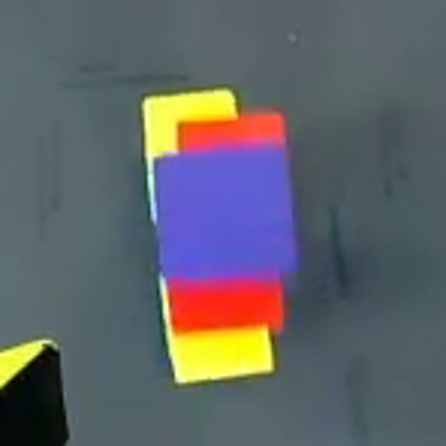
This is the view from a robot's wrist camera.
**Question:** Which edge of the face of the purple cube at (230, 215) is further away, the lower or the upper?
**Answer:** Upper.

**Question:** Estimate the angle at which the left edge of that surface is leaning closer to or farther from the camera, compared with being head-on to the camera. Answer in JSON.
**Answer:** {"direction": "farther", "degrees": 1}

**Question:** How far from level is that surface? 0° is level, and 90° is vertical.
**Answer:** 4 deg.

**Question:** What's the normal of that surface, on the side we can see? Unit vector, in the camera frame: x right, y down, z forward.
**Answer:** (-0.03, -0.14, -0.99)

